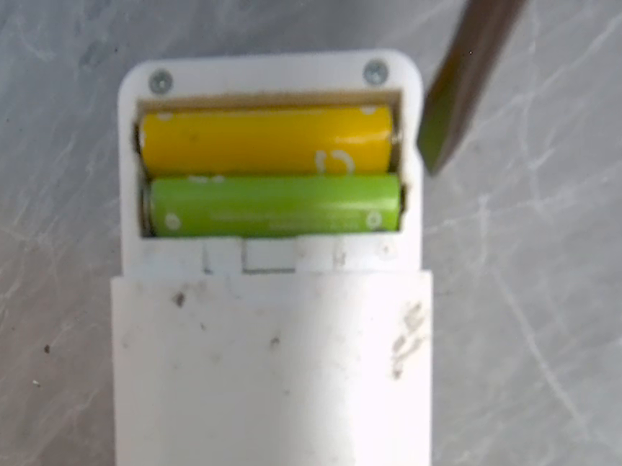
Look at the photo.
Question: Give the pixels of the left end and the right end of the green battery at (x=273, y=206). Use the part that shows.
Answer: (x=146, y=209) and (x=400, y=204)

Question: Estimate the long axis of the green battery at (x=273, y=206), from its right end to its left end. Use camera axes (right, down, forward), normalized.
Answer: (-1.00, 0.00, 0.00)

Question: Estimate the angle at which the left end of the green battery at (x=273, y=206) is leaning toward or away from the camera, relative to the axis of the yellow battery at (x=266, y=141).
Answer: 1° toward

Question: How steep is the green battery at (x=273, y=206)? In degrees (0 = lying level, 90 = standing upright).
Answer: 20°

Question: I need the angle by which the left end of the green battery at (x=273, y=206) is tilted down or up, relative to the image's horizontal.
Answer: 1° down

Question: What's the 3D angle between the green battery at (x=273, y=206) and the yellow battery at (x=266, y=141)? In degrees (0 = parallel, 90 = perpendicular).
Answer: 2°

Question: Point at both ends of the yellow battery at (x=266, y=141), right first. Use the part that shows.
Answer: (x=393, y=141) and (x=139, y=142)

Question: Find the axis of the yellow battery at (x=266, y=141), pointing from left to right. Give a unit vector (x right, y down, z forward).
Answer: (1.00, 0.02, -0.01)

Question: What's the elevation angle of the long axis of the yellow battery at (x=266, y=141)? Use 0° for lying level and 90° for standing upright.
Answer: 20°

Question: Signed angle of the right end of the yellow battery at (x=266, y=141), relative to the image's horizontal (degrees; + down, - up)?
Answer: 0

